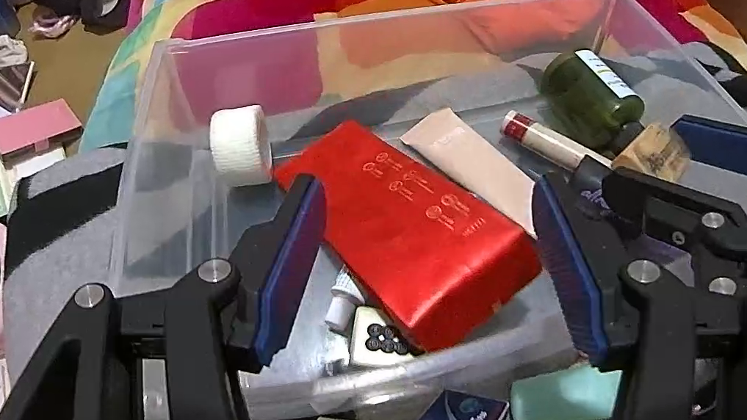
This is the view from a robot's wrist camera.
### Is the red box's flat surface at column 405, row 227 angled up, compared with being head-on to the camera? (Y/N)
Y

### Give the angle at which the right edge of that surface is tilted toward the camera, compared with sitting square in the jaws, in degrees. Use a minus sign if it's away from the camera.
16

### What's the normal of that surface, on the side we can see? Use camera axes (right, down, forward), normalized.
x=-0.34, y=-0.65, z=-0.68

